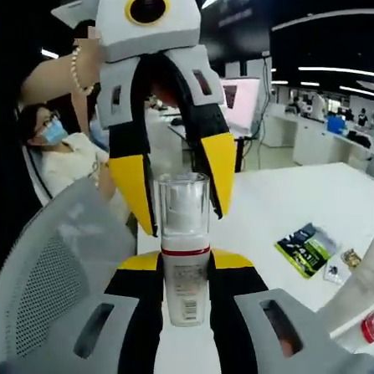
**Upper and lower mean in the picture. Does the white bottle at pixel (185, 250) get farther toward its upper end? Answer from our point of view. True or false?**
False

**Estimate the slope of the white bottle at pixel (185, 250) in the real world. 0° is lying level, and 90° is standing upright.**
71°

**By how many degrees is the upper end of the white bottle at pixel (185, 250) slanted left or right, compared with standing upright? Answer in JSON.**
{"direction": "right", "degrees": 1}

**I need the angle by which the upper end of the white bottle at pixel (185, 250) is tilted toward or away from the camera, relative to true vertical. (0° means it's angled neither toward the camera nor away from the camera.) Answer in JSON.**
{"direction": "away", "degrees": 19}

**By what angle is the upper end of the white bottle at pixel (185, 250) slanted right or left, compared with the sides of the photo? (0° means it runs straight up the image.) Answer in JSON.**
{"direction": "none", "degrees": 0}

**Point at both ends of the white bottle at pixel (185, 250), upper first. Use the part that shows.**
(185, 172) and (186, 326)

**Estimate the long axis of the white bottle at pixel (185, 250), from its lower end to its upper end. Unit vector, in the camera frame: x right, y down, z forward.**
[0.00, -0.98, -0.18]

